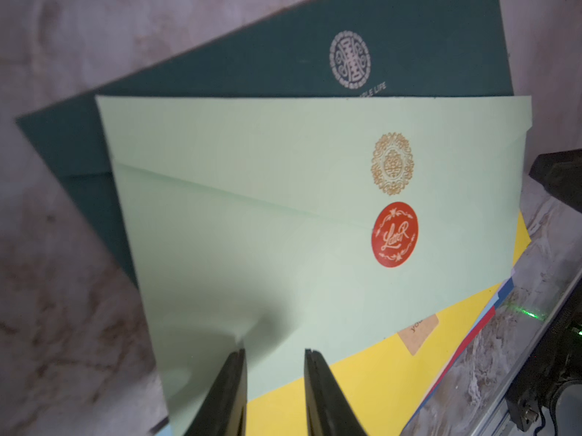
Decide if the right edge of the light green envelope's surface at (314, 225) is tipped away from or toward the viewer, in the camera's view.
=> Away
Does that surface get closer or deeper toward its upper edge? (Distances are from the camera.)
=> Closer
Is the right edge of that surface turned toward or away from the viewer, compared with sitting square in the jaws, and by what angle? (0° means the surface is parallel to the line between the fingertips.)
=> 25 degrees away
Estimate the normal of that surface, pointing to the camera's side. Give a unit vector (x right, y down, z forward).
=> x=0.47, y=0.12, z=-0.88
